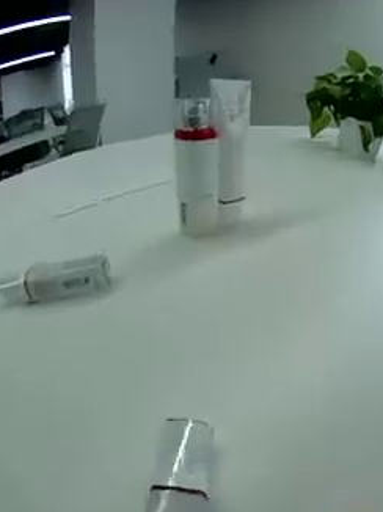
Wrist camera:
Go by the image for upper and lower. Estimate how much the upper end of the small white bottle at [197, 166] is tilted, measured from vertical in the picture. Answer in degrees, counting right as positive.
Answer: -3
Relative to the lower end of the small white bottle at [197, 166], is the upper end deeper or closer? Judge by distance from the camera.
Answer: closer
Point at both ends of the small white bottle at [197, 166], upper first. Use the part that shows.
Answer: [193, 99] and [201, 236]
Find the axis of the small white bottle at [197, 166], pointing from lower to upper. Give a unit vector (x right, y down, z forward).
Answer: x=-0.08, y=-0.89, z=-0.44
